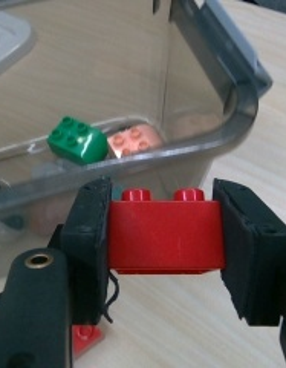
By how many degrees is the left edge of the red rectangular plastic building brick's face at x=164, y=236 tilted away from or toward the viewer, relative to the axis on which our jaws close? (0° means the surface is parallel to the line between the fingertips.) 0 degrees
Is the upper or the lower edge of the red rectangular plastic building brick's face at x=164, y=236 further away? Upper
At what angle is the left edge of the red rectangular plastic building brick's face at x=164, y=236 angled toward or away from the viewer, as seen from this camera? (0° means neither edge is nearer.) Toward by 6 degrees
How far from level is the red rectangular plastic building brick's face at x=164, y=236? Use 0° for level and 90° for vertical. 14 degrees
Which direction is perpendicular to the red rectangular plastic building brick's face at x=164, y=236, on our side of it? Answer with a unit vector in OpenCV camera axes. [0.04, -0.31, -0.95]
